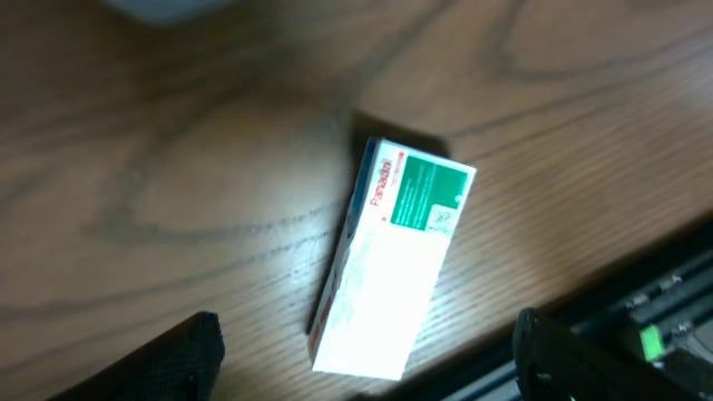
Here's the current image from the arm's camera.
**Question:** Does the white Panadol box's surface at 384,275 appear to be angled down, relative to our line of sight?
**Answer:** yes

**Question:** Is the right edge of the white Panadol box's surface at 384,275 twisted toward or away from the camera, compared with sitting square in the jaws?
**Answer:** away from the camera

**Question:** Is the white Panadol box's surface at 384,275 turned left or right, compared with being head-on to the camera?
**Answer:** right

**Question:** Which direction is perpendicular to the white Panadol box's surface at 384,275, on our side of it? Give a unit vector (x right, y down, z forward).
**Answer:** [0.17, 0.21, -0.96]

